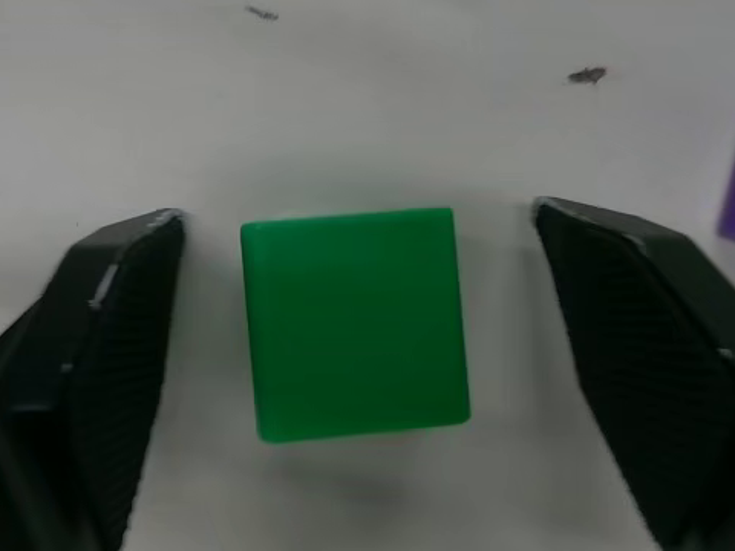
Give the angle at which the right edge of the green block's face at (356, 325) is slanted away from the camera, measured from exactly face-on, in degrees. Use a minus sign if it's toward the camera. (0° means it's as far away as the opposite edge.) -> 8
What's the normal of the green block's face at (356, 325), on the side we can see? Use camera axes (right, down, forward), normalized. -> x=0.15, y=0.05, z=-0.99
